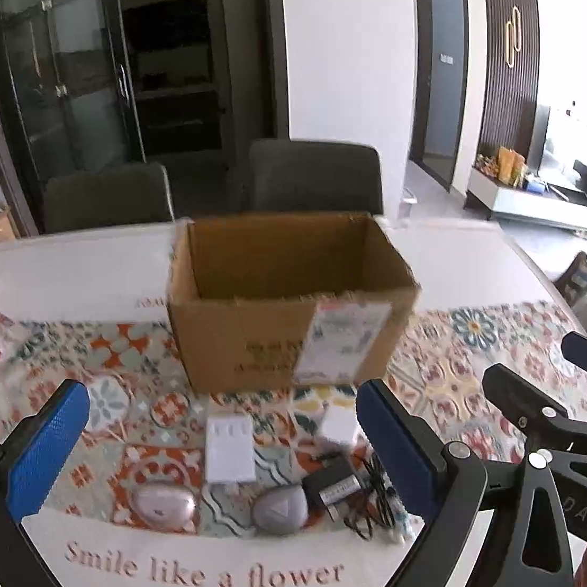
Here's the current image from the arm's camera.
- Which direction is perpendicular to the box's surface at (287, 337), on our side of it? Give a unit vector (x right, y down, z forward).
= x=0.13, y=0.67, z=-0.73
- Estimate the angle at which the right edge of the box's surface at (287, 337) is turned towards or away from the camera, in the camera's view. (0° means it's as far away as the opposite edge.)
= away from the camera by 10 degrees
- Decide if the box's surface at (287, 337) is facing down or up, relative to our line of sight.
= down
